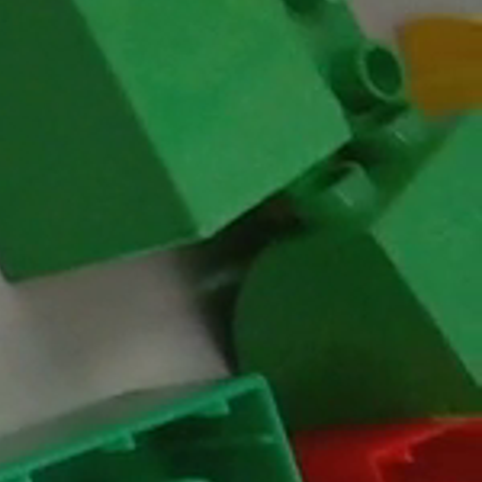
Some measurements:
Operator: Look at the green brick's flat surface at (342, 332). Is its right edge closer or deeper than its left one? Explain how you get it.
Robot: Normal (right, down, forward): [-0.41, 0.50, -0.76]
Result: Closer.
